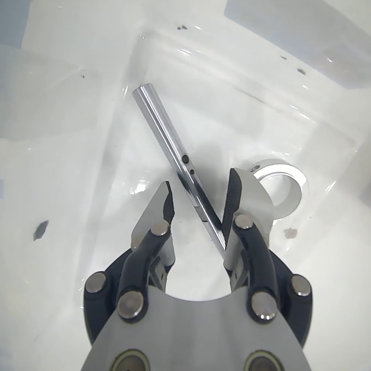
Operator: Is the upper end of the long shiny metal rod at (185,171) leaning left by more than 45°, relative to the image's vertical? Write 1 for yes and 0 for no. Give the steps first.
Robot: Ends: upper (140,86); lower (227,255)
Result: 0
